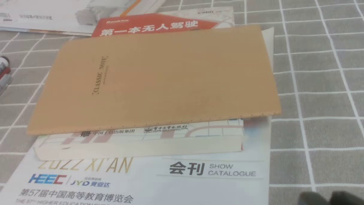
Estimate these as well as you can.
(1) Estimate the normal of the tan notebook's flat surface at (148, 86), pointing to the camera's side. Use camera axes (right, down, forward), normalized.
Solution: x=-0.13, y=-0.74, z=-0.66
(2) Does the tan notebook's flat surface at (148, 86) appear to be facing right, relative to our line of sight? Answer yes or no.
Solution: No
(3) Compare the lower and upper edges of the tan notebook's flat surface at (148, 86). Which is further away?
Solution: Upper
